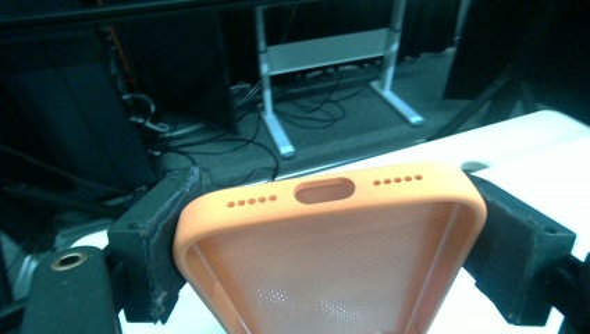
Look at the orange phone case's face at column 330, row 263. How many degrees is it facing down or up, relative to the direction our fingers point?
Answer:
down by 24°
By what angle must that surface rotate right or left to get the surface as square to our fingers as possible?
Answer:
turn it left by 4°
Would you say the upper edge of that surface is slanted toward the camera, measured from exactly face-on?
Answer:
yes
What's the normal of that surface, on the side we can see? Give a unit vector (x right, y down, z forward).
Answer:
(0.06, 0.66, -0.74)
